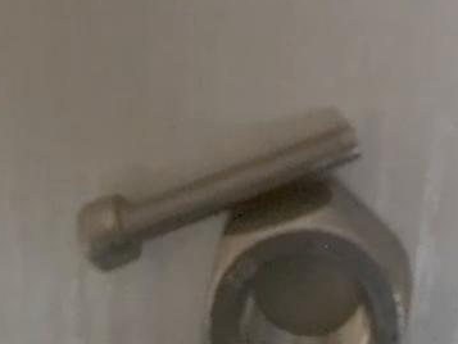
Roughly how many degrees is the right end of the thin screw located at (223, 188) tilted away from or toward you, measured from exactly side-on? Toward me by 14°
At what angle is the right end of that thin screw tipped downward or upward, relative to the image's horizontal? Upward by 21°
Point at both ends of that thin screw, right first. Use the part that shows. (357, 136) and (81, 243)
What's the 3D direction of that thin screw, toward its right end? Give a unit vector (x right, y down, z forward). x=0.92, y=-0.33, z=-0.22
